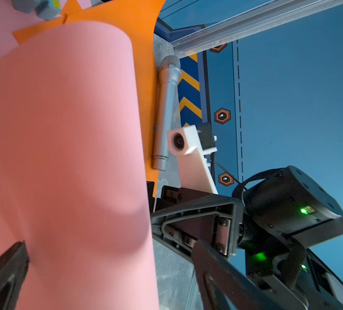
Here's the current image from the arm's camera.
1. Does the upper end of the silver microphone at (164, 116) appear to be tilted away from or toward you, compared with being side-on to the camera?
Away.
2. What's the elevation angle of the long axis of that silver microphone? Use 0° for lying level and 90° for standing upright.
5°.
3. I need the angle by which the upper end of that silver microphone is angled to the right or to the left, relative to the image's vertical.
7° right.
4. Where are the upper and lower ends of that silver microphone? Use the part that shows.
(171, 55) and (157, 170)
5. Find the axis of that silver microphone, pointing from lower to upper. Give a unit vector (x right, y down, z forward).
x=0.12, y=-0.98, z=0.16
